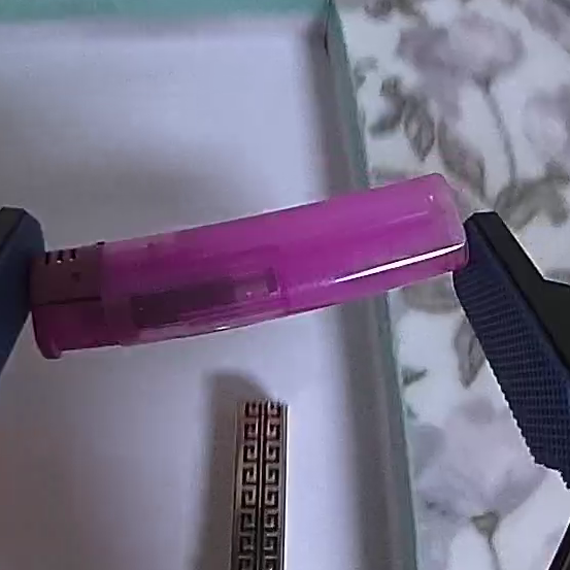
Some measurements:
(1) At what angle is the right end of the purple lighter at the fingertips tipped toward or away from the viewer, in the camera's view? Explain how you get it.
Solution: Ends: right (461, 215); left (30, 309)
Axis, left to right (right, down, forward): (0.97, -0.23, 0.08)
Result: Away from the viewer by 2 deg
